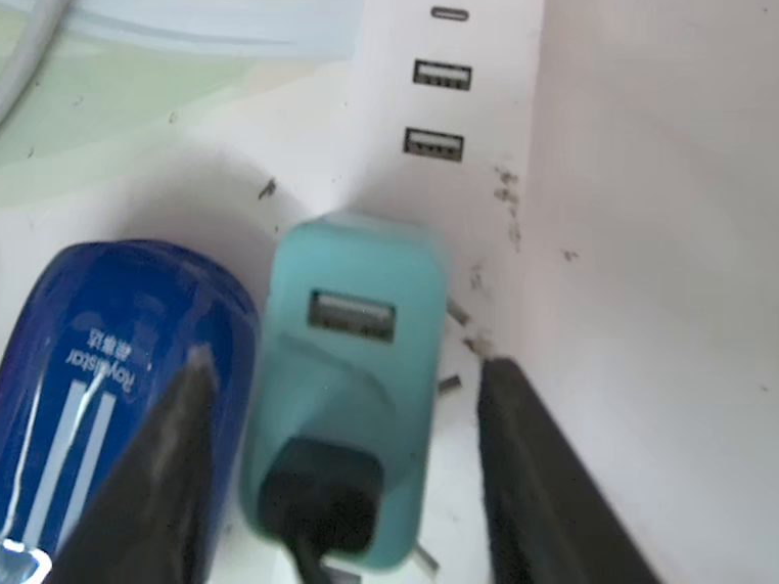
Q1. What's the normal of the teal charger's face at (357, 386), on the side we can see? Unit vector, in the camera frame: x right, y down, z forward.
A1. (0.11, 0.00, -0.99)

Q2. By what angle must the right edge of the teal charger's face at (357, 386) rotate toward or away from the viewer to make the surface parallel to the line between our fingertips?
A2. Turn it 3 deg toward the viewer.

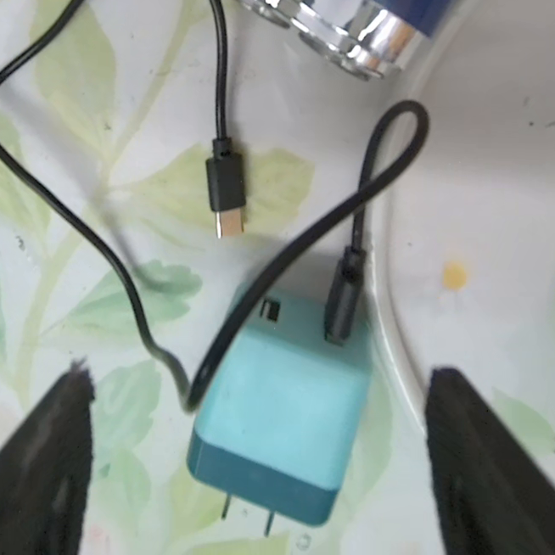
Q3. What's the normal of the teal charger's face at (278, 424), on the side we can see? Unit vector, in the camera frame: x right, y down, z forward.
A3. (-0.20, 0.35, -0.91)

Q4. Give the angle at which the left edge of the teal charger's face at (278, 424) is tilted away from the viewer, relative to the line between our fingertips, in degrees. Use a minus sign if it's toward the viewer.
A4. 13

